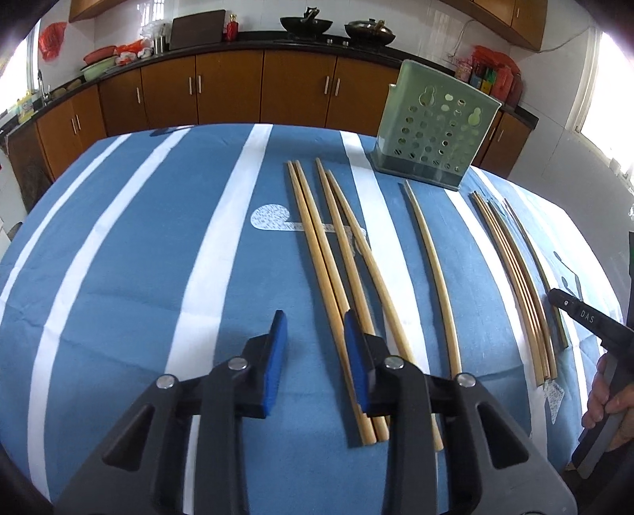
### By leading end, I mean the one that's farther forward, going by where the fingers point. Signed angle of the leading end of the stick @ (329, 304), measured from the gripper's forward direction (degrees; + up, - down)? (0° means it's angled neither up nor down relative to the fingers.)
38

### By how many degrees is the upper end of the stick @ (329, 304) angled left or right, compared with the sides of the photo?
15 degrees left

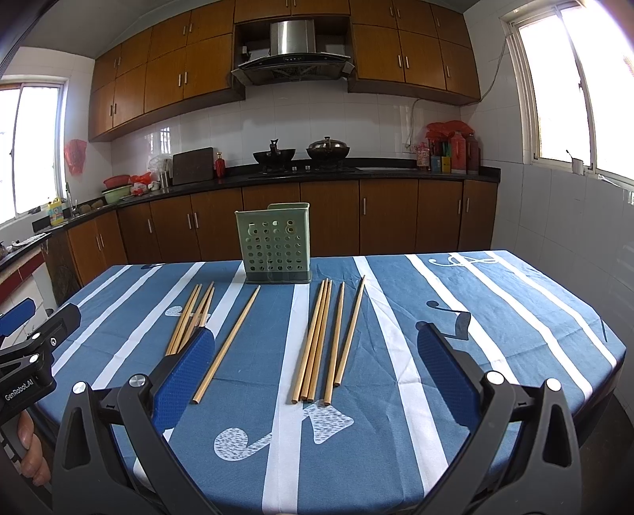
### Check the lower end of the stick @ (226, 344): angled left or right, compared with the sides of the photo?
left

